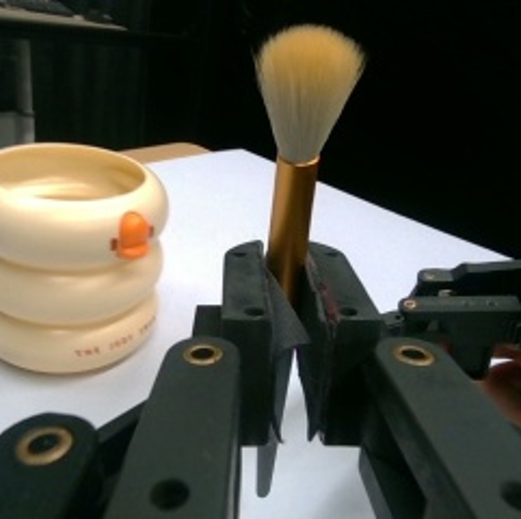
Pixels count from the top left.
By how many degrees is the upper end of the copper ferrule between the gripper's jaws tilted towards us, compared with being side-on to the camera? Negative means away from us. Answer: 26
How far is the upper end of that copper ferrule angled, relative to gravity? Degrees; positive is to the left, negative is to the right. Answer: 7
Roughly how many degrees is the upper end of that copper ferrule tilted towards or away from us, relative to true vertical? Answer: towards by 2 degrees
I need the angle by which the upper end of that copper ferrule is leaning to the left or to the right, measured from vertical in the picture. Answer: right by 6 degrees
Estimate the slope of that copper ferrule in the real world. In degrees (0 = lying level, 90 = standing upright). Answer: 82 degrees
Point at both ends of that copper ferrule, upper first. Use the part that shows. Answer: 299,157 and 283,300
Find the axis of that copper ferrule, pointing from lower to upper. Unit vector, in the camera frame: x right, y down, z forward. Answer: [0.07, -0.87, -0.49]
